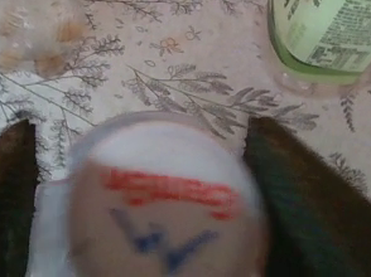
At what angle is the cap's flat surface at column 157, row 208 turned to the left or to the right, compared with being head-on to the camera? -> 4° to the right
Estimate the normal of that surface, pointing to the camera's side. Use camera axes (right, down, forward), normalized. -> [0.12, -0.17, -0.98]
